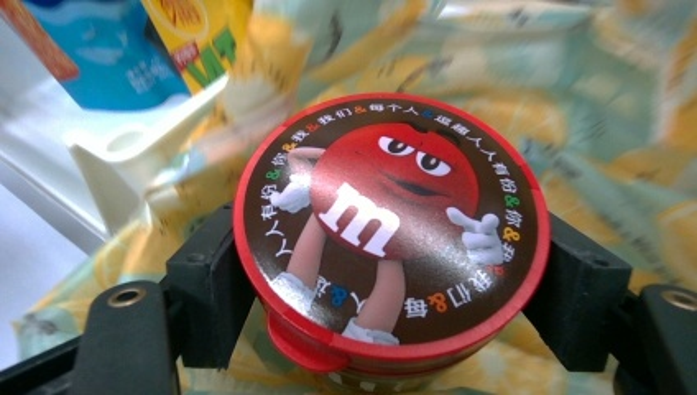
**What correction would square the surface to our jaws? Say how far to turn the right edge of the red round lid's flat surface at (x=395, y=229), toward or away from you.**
0°.

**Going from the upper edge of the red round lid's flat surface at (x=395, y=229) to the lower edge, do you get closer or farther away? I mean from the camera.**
Closer.

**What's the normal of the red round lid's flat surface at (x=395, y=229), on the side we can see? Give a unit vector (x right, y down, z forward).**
(0.01, -0.54, -0.84)

